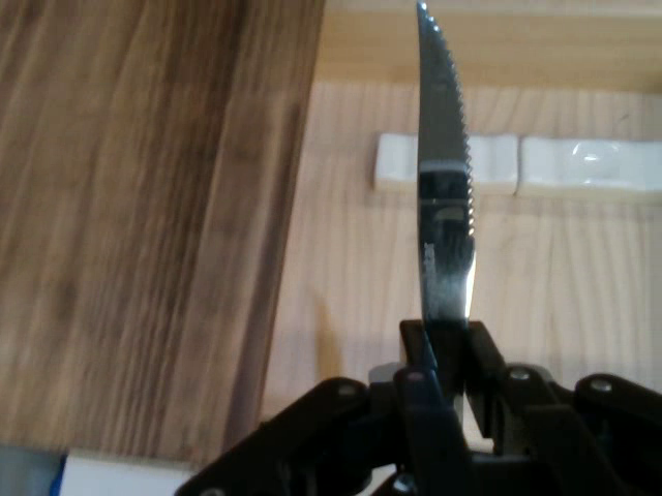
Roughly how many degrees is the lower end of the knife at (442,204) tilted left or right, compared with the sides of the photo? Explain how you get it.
Ends: lower (447,399); upper (438,0)
Result: right by 1°
